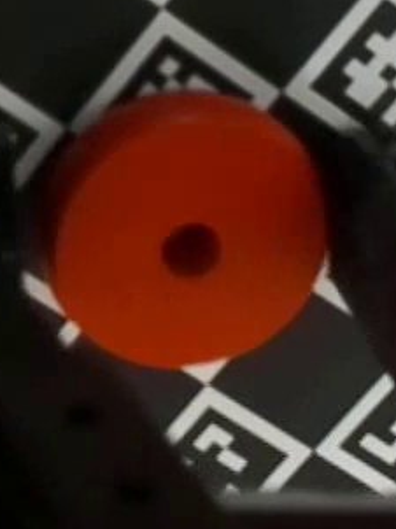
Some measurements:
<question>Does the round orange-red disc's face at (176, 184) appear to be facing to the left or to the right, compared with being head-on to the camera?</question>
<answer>to the right</answer>
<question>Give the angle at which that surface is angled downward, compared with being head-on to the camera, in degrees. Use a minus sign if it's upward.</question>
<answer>25</answer>
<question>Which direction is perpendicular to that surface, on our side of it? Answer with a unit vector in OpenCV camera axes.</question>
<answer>x=0.24, y=0.47, z=-0.85</answer>
